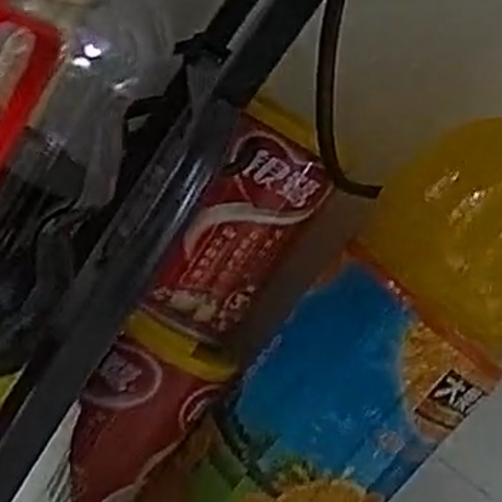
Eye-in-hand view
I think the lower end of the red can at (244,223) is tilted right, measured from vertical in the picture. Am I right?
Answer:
No
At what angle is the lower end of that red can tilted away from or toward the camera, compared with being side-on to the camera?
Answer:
6 degrees away
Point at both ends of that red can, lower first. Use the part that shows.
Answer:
(180,326) and (308,122)
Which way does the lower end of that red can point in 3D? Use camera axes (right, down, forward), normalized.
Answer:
x=-0.52, y=0.84, z=0.13
